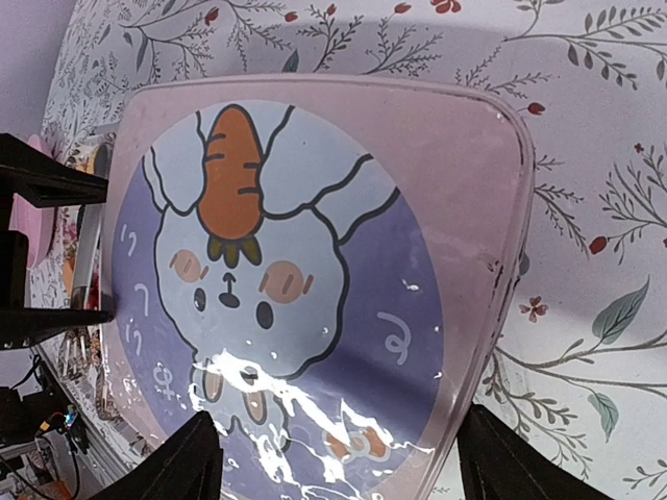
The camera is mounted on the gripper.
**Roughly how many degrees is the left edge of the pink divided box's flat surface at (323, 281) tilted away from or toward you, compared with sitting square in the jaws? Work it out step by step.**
Normal (right, down, forward): (-0.45, 0.07, -0.89)
Line between the fingertips: (1.00, -0.02, -0.01)
Result: Away by 26°

